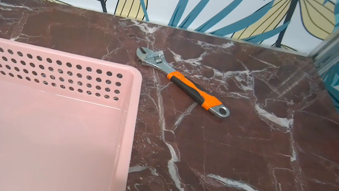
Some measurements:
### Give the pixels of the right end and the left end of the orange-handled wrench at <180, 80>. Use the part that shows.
<226, 117> and <138, 46>

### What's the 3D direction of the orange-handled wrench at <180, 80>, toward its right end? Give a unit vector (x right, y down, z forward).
(0.74, 0.63, -0.24)

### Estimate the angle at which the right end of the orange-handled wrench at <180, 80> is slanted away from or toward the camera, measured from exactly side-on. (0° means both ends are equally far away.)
15° toward.

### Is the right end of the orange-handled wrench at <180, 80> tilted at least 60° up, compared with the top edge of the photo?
No.

